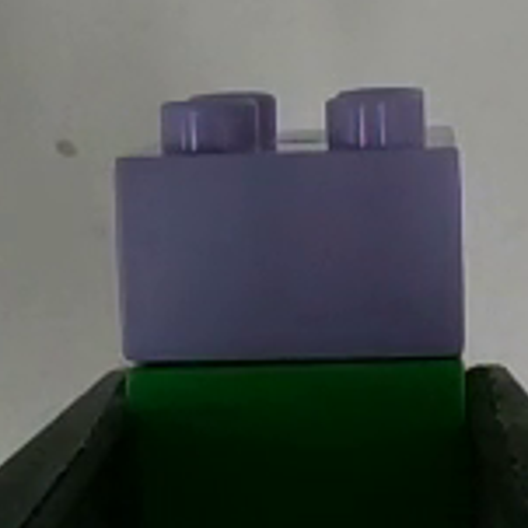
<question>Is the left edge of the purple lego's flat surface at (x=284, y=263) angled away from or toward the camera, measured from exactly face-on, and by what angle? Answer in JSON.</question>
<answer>{"direction": "away", "degrees": 5}</answer>
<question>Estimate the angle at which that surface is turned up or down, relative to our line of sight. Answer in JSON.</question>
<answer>{"direction": "down", "degrees": 8}</answer>
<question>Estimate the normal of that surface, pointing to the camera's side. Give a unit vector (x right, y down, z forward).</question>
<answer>(-0.10, 0.13, -0.99)</answer>
